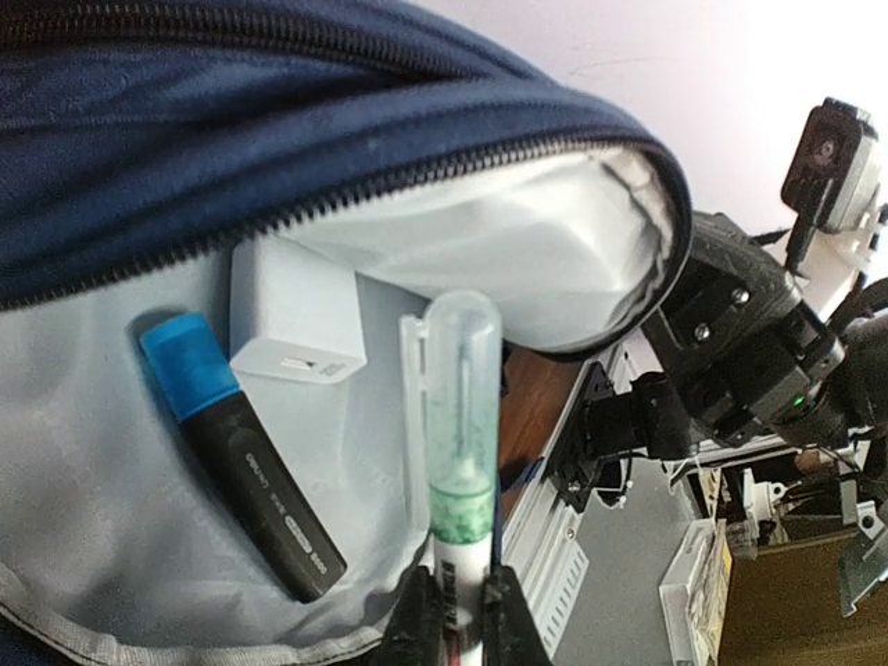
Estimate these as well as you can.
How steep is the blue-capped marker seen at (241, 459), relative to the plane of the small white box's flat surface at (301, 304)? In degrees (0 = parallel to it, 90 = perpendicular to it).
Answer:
0 degrees
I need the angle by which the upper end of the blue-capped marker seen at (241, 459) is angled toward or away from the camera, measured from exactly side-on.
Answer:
3 degrees toward the camera
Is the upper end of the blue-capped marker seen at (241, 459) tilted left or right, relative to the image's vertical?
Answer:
Left
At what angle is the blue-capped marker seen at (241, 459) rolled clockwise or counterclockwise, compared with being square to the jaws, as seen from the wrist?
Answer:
31 degrees counterclockwise
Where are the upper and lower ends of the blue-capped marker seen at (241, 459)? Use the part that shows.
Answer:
(167, 321) and (330, 589)
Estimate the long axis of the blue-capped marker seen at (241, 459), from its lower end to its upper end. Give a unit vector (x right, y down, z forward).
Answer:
(-0.49, -0.87, -0.04)
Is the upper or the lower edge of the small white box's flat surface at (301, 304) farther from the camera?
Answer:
The upper edge
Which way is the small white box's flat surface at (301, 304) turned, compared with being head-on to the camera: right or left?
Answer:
Right
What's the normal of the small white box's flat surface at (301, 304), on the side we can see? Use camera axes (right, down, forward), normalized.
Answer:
(0.69, -0.37, -0.63)
